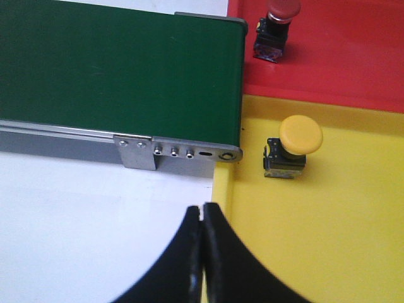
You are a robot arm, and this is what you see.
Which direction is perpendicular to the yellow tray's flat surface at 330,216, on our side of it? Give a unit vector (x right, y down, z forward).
x=0.05, y=-0.43, z=-0.90
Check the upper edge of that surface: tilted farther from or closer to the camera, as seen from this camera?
farther
